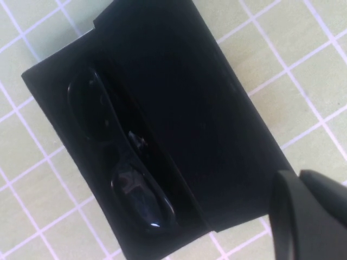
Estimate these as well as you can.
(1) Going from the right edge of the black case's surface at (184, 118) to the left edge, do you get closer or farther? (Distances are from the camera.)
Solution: Farther.
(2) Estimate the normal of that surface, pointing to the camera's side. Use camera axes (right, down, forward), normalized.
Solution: (-0.42, 0.18, -0.89)
